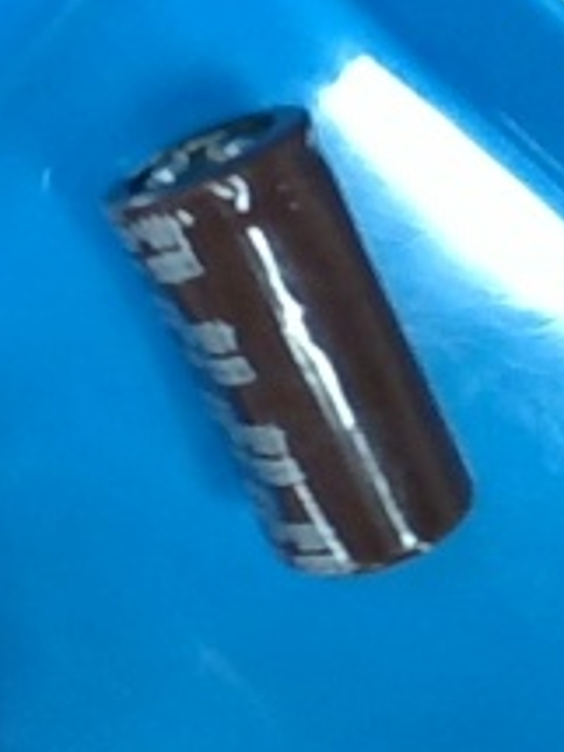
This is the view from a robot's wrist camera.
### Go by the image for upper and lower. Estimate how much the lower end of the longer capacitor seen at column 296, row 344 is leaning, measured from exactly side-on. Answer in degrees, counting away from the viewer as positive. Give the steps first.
Ends: lower column 397, row 563; upper column 197, row 134
Axis, upper to lower (right, down, forward): (0.38, 0.86, 0.35)
Result: 20

